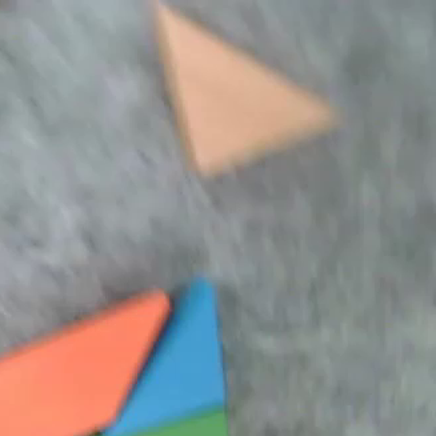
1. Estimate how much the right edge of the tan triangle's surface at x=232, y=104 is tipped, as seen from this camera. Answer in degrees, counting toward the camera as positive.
-23
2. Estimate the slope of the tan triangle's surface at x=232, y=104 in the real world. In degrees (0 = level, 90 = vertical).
1 degree
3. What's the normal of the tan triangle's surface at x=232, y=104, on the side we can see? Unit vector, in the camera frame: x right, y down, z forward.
x=0.37, y=0.19, z=-0.91
